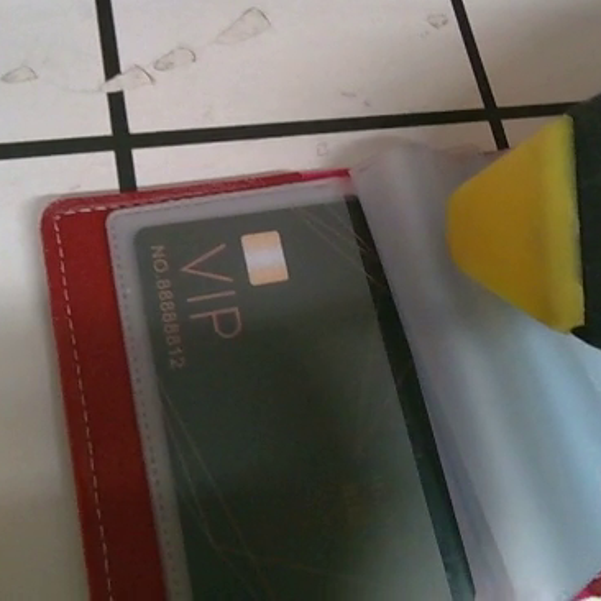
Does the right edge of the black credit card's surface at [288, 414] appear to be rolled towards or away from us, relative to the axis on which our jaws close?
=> Away.
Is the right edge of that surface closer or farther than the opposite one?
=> Farther.
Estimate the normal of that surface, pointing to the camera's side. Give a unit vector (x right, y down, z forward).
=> (0.27, -0.20, -0.94)
